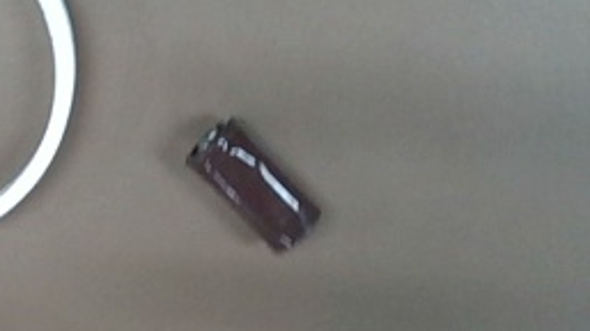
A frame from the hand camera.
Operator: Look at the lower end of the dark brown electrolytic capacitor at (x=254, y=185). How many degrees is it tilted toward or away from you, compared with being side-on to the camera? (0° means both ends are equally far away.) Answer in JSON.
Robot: {"direction": "away", "degrees": 12}
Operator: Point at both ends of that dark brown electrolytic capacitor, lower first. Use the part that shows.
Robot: (x=302, y=236) and (x=206, y=135)
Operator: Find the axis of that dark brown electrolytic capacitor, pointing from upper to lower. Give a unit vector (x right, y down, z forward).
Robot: [0.66, 0.72, 0.22]
